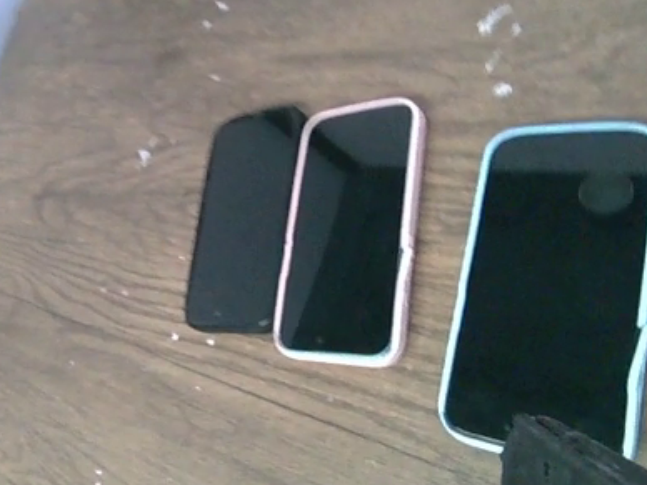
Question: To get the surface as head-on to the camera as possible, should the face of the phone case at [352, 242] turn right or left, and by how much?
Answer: turn it right by 30 deg

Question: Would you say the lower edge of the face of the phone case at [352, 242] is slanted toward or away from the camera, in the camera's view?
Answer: toward

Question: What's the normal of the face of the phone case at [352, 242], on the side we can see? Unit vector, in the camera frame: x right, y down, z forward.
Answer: (-0.51, -0.30, -0.80)

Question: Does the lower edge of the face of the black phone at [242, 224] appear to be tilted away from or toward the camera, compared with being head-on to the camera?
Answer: toward

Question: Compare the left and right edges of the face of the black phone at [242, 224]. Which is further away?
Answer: left

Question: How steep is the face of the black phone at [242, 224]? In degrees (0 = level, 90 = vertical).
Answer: 0 deg

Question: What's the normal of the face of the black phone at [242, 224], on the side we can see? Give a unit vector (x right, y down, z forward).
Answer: (-0.52, -0.31, -0.80)

